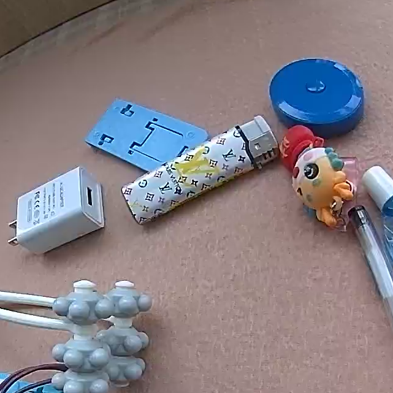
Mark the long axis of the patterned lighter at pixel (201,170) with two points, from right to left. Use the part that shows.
(273,134) and (129,209)

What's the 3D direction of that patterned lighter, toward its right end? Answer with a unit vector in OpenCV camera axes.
x=0.88, y=-0.47, z=-0.07

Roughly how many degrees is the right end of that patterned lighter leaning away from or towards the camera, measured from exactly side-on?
2° towards

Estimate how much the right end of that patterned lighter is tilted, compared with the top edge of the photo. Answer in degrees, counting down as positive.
-28

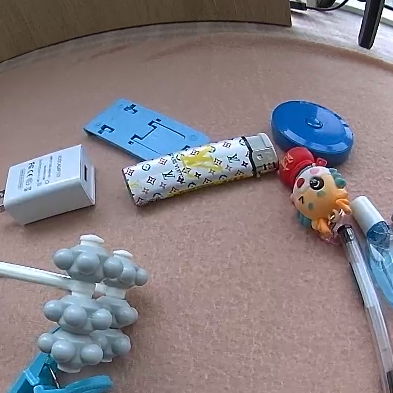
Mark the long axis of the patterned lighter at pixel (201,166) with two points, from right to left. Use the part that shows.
(275,150) and (127,188)

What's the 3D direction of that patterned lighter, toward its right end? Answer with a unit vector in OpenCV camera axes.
x=0.94, y=-0.29, z=0.15

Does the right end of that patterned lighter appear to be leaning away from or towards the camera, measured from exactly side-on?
Away

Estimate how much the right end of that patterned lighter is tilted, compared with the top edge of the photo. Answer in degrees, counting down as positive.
-15

